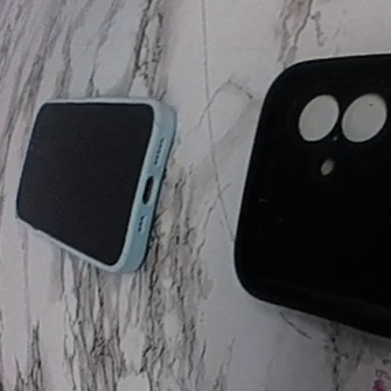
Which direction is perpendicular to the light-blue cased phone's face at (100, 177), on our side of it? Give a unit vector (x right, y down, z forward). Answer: x=-0.74, y=-0.16, z=-0.66
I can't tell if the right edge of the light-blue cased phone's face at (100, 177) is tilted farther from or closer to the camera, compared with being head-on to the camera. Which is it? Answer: Closer to the camera
